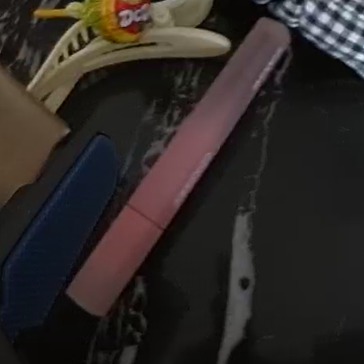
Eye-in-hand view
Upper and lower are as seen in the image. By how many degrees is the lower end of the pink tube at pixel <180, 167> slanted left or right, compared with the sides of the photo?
35 deg left
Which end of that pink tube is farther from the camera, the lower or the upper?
The upper end
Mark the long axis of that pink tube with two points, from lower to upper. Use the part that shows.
<81, 308> and <281, 24>
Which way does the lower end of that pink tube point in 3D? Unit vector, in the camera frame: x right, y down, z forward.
(-0.57, 0.81, -0.12)
